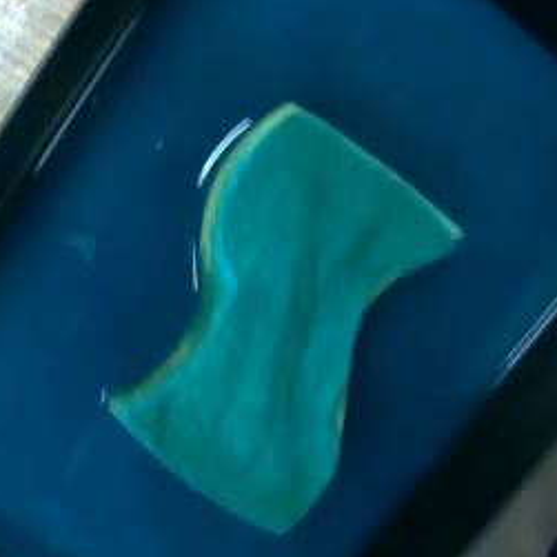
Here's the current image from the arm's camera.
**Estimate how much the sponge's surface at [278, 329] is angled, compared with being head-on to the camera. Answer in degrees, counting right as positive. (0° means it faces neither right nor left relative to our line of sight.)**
6

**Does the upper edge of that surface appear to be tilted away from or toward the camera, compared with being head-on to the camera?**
toward

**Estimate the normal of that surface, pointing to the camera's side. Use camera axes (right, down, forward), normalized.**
(0.10, 0.17, -0.98)

